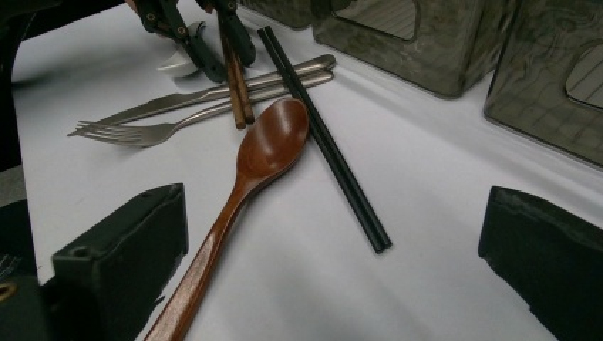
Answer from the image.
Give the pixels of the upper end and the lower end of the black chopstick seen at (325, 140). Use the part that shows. (263, 27) and (384, 249)
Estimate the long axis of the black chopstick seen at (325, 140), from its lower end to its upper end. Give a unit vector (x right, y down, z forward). [-0.31, -0.72, 0.62]
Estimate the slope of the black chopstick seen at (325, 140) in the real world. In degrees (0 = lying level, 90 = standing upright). 3°
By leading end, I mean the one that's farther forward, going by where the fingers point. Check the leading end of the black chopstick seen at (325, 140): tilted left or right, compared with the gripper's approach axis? Left
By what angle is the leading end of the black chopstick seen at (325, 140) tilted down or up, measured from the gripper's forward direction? 31° up
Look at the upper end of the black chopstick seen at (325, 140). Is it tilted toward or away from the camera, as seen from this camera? Away
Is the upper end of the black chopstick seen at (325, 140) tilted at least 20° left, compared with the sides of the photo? Yep
